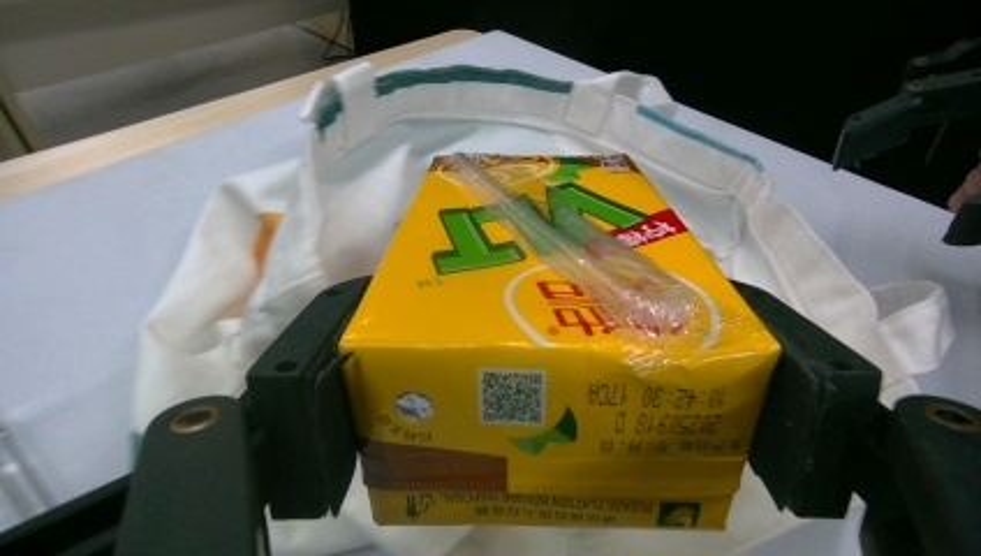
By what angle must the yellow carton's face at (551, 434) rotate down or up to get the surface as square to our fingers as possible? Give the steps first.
Normal (right, down, forward): [-0.05, 0.39, -0.92]
Fingers: [0.00, -0.30, 0.95]
Result: Turn it up by 6 deg.
